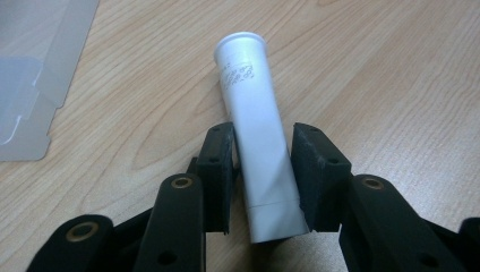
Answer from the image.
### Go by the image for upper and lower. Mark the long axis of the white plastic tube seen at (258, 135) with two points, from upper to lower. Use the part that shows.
(235, 33) and (281, 238)

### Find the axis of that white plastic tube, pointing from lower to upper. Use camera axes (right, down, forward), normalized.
x=-0.20, y=-0.95, z=0.25

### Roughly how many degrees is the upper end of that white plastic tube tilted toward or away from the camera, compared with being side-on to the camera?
away from the camera by 16°

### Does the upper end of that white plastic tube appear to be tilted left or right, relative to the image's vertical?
left

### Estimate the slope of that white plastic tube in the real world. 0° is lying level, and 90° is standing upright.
9°

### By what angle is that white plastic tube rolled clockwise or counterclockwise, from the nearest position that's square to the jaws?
counterclockwise by 13°

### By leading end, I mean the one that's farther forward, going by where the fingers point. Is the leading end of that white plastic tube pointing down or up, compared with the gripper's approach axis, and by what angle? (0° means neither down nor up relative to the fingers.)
up by 58°

